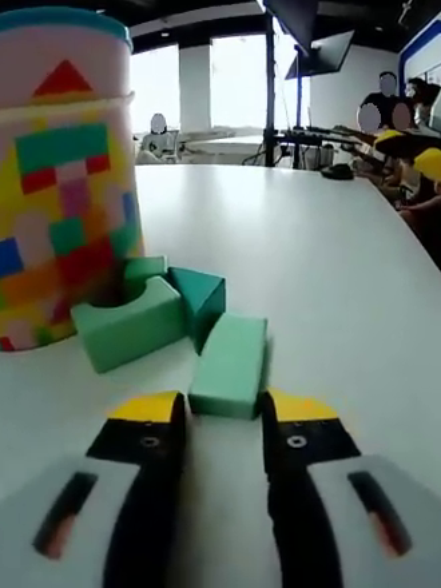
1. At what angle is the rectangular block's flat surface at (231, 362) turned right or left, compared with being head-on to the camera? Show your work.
Normal (right, down, forward): (0.02, -0.82, -0.57)
Result: Right by 3 degrees
